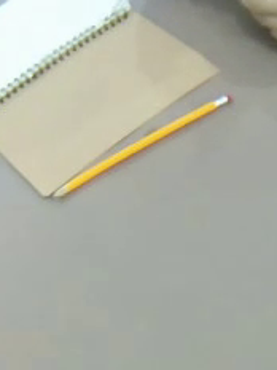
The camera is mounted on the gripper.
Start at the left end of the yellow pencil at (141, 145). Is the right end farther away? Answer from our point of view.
yes
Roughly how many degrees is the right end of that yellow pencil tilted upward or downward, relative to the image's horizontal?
up by 29 deg
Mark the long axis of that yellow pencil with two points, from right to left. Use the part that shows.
(230, 98) and (54, 197)
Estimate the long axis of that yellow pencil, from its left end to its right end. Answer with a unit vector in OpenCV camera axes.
(0.85, -0.50, 0.17)
